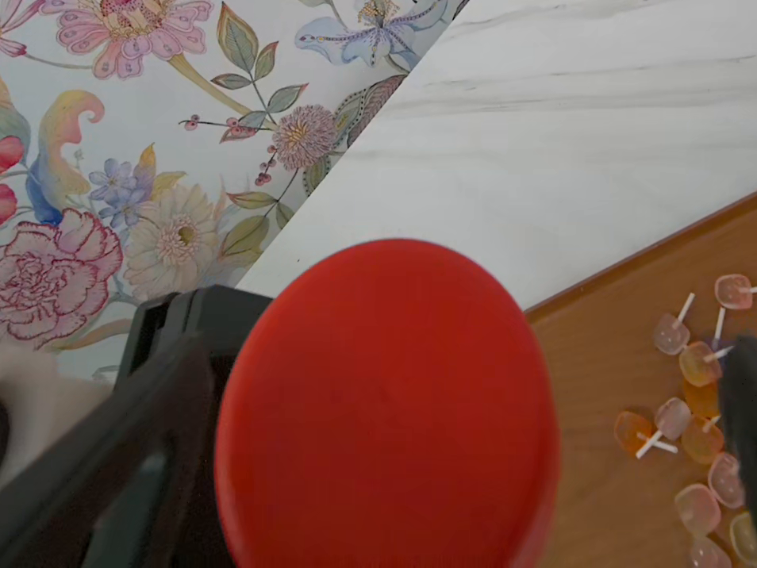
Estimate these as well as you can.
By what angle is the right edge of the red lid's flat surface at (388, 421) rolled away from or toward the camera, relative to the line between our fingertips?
away by 8°
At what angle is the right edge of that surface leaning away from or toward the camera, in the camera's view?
0°
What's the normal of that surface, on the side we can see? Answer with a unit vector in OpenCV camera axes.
(-0.01, -0.20, -0.98)
